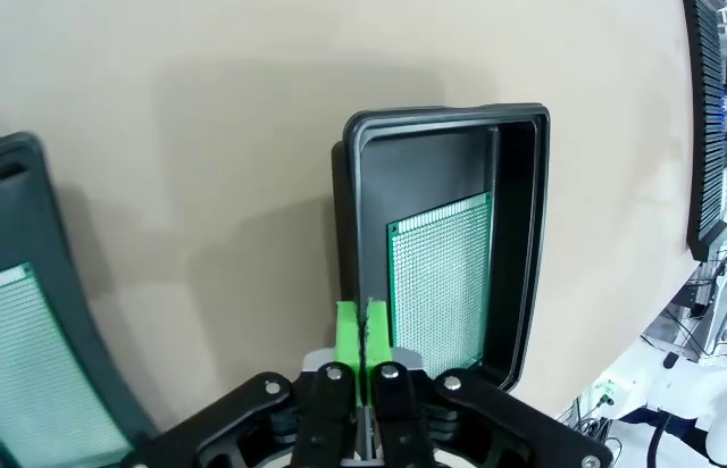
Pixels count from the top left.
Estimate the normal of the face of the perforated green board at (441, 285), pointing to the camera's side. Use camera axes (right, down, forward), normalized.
[0.53, 0.27, -0.80]
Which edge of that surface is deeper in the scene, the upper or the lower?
The lower edge.
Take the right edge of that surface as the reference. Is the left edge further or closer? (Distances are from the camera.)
Closer.
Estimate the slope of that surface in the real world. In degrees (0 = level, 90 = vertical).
5°.
